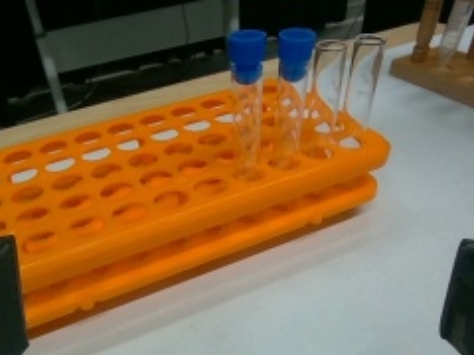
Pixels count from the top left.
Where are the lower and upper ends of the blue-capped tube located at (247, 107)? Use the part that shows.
(248, 178) and (246, 30)
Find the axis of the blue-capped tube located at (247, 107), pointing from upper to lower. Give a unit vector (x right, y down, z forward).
(0.04, 0.79, 0.62)
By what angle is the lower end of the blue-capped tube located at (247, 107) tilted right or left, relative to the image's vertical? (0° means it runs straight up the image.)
1 degree right
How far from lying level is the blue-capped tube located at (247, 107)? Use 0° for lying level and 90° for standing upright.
86 degrees
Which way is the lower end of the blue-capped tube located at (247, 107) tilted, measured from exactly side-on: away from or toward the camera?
Away from the camera
